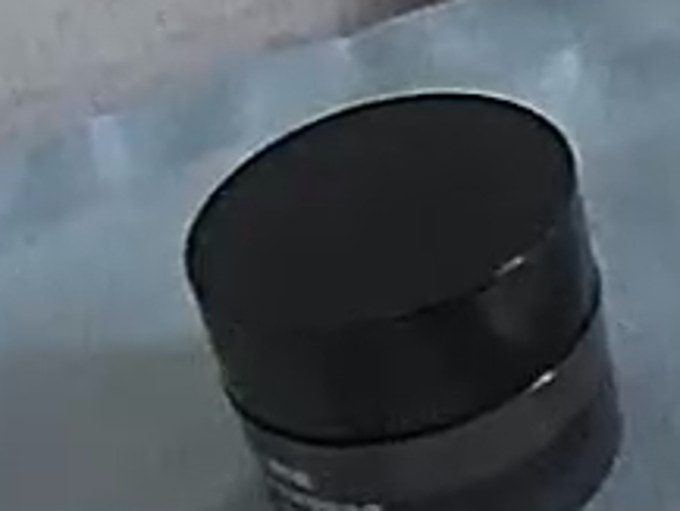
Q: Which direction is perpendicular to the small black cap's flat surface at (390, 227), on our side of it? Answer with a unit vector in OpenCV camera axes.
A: x=-0.22, y=-0.76, z=-0.61
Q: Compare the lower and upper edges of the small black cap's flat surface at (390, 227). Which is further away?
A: upper
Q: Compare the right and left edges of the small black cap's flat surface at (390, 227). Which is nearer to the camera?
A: right
